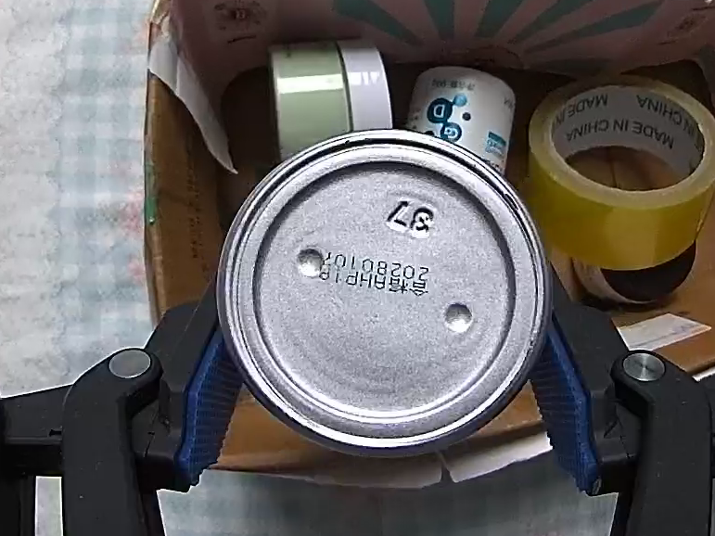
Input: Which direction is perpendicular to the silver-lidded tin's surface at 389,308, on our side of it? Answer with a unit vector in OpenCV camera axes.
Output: (-0.03, -0.11, -0.99)
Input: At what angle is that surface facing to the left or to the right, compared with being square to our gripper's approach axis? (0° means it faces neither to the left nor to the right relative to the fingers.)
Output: 1° to the right.
